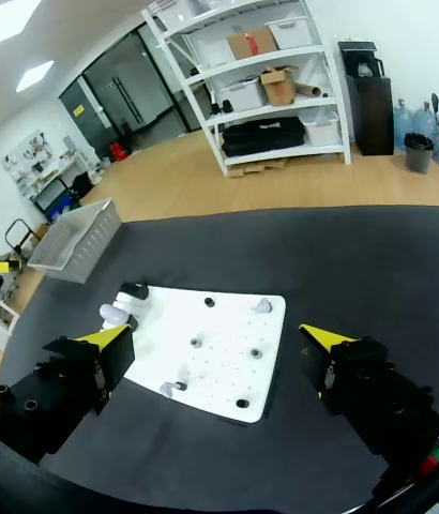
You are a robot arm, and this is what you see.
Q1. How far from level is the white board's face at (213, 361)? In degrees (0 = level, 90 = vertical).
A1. 0°

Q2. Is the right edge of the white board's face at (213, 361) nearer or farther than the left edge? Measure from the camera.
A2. nearer

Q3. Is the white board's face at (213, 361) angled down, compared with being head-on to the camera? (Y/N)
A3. N

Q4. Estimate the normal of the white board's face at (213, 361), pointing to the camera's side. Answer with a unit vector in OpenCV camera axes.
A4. x=-0.36, y=-0.61, z=-0.70

